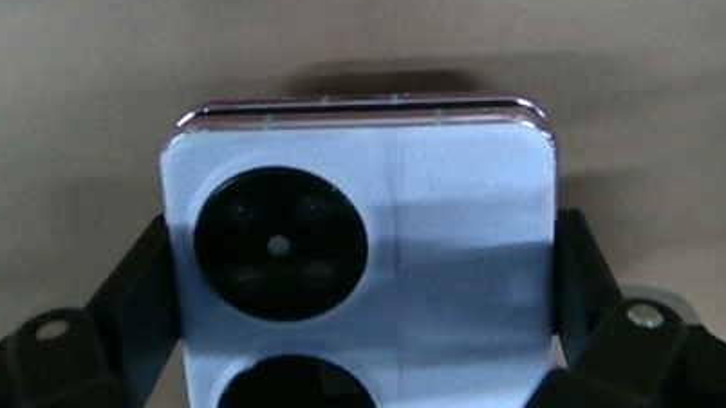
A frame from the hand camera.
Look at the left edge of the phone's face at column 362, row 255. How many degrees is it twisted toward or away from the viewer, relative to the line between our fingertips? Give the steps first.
Normal (right, down, forward): (-0.03, 0.44, -0.90)
Line between the fingertips: (1.00, 0.00, -0.07)
Result: Toward by 2°

